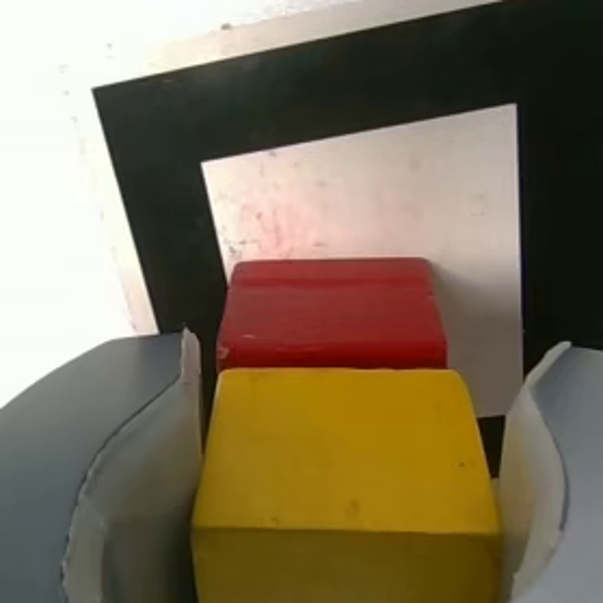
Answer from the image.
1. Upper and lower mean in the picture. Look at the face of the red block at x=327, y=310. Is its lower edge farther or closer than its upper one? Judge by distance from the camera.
Closer.
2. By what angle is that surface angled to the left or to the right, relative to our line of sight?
2° left.
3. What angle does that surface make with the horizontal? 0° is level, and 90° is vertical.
88°.
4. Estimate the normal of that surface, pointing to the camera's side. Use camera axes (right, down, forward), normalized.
[-0.03, -0.92, -0.40]
